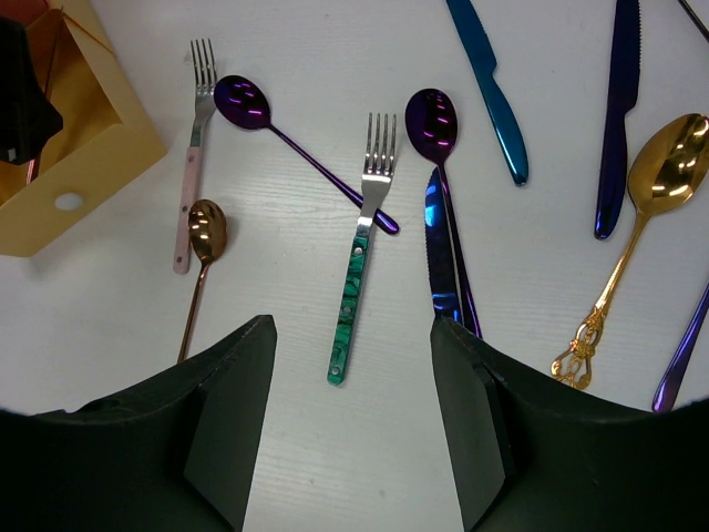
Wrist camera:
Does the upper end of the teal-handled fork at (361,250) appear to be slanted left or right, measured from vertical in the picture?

Right

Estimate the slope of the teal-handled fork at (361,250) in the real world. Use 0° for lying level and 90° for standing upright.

3°

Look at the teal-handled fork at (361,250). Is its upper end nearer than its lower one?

Nope

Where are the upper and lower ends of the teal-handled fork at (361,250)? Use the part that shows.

(389,113) and (333,384)

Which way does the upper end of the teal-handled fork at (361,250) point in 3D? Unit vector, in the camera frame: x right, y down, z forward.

x=0.20, y=-0.97, z=0.16

